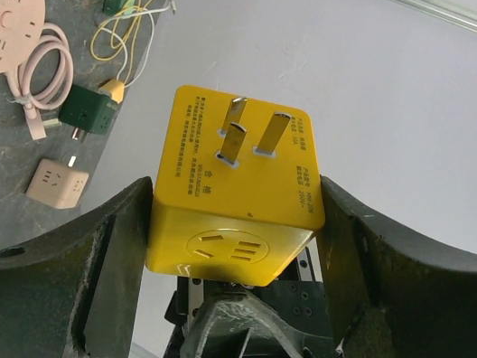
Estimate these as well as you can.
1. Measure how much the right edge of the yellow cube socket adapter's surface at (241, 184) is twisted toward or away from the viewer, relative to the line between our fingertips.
15° away
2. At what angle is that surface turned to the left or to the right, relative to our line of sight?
18° right
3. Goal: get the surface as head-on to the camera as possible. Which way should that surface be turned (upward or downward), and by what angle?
turn it 32° down
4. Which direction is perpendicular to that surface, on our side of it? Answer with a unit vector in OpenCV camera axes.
(0.26, -0.53, -0.81)
